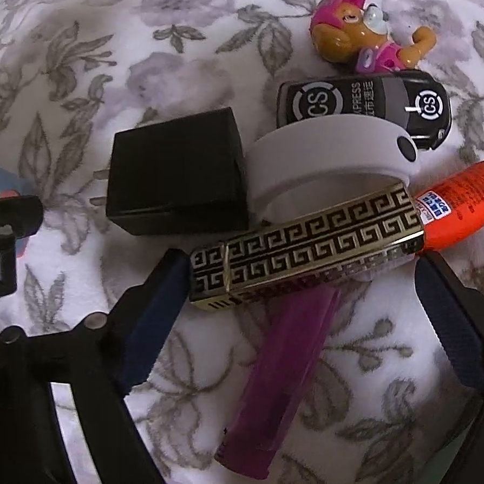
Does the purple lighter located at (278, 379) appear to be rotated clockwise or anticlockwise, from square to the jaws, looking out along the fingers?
Clockwise.

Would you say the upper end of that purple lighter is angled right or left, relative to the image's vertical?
Right.

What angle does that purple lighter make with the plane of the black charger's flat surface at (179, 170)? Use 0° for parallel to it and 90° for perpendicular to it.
2 degrees.

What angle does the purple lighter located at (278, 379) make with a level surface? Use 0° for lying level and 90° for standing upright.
0 degrees.

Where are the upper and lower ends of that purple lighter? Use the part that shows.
(319, 281) and (233, 471)

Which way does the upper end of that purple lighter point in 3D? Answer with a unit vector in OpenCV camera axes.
(0.43, -0.89, 0.17)

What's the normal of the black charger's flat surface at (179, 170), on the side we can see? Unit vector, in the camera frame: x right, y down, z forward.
(-0.22, -0.24, -0.95)

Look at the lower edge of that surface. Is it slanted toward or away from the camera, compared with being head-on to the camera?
Toward.

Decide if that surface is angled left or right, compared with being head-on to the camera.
Left.

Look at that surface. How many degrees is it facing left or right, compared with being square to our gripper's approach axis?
Left by 5 degrees.

